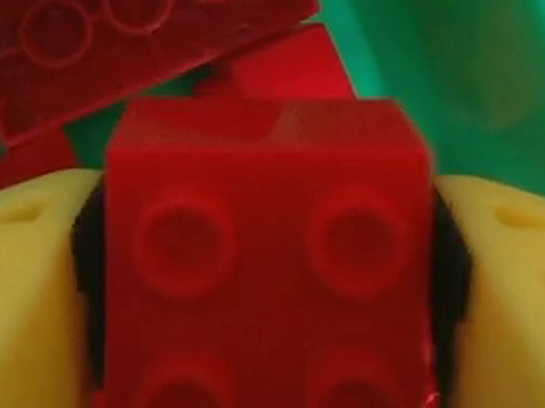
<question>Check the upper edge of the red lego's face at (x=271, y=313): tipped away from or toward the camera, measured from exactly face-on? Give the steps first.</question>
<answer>Normal (right, down, forward): (0.06, 0.35, -0.93)
Result: toward</answer>
